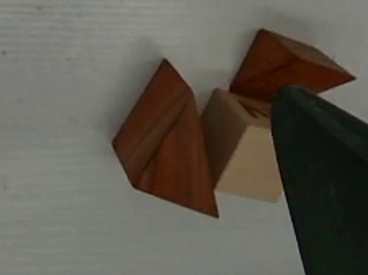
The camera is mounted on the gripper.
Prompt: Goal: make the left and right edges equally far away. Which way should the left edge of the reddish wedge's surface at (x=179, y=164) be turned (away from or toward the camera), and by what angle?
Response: turn it away from the camera by 24 deg

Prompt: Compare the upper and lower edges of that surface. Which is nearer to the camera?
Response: upper

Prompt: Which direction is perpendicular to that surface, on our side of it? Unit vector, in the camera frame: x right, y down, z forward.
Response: (0.35, 0.49, -0.80)

